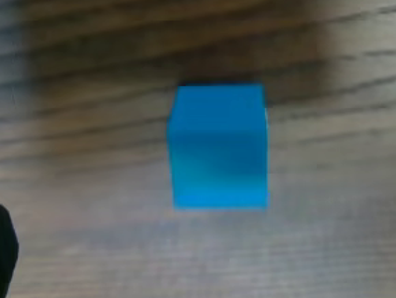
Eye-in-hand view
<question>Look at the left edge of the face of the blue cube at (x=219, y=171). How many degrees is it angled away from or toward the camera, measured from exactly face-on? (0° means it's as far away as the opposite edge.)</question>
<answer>away by 3°</answer>
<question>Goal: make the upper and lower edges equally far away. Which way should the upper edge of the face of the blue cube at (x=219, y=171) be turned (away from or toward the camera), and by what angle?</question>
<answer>turn it away from the camera by 32°</answer>
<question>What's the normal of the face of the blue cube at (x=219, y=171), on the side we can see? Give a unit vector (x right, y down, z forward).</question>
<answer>x=-0.08, y=0.49, z=-0.87</answer>
